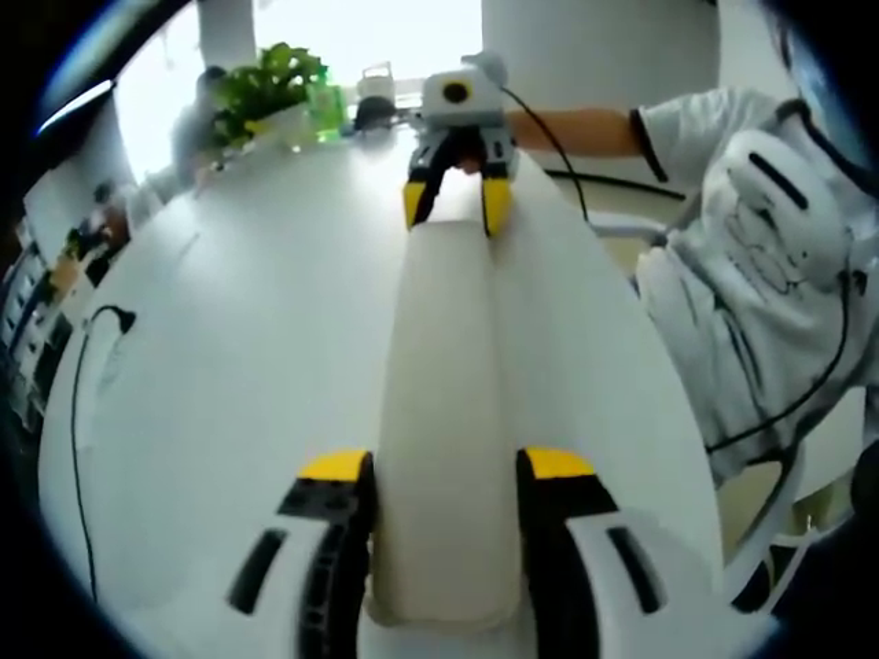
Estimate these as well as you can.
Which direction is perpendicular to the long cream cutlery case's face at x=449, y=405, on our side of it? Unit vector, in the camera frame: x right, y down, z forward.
[-0.07, -0.64, -0.77]

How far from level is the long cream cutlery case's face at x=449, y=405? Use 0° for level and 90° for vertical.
2°

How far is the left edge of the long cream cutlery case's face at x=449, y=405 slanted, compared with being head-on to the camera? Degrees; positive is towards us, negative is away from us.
-2

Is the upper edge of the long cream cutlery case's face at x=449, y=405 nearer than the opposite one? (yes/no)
no

